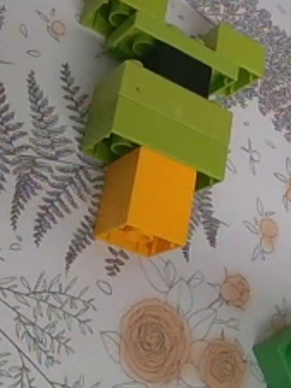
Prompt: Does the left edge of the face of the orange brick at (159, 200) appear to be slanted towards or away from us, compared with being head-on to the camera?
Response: Towards us

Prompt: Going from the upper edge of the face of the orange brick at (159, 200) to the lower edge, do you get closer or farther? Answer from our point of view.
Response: Closer

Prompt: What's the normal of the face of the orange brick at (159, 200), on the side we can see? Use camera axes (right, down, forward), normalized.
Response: [0.50, -0.22, -0.84]

